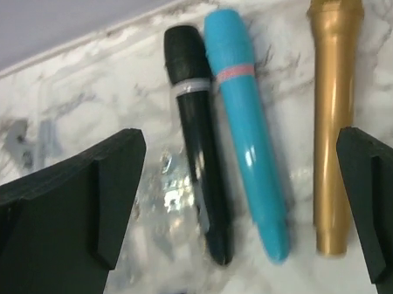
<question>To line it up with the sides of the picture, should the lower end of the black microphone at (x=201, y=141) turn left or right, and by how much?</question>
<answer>Turn it left by 9 deg</answer>
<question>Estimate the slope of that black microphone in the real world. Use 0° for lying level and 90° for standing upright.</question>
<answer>3 deg</answer>
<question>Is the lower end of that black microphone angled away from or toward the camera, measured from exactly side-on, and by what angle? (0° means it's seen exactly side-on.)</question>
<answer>Toward by 4 deg</answer>
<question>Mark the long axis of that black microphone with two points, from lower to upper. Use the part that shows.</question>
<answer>(x=222, y=265) and (x=182, y=25)</answer>
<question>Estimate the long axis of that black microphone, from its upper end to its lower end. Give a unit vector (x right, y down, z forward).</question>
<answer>(0.17, 0.98, -0.05)</answer>
